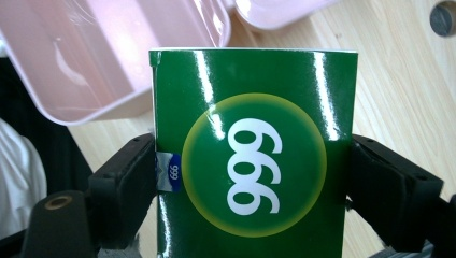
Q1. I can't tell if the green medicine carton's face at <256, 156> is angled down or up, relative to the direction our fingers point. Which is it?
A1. Up.

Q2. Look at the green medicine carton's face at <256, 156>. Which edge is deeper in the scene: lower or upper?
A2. Lower.

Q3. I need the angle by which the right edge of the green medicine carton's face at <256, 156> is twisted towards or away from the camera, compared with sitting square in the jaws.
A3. 2 deg towards.

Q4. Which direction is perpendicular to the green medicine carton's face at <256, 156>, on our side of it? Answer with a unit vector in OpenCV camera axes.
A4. [-0.03, 0.12, -0.99]

